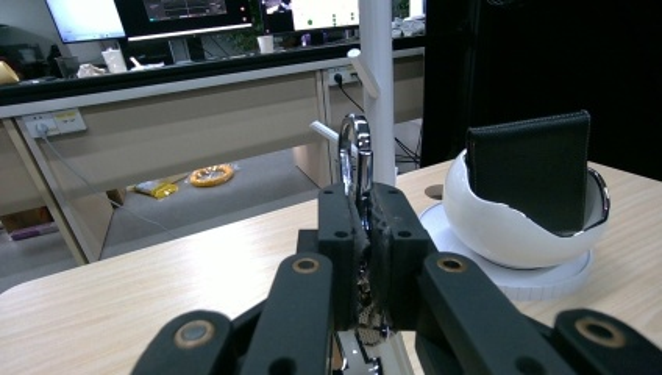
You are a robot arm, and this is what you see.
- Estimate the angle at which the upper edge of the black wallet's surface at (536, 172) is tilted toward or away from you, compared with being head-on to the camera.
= toward by 17°
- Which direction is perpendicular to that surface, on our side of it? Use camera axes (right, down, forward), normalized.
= (-0.05, 0.29, -0.95)
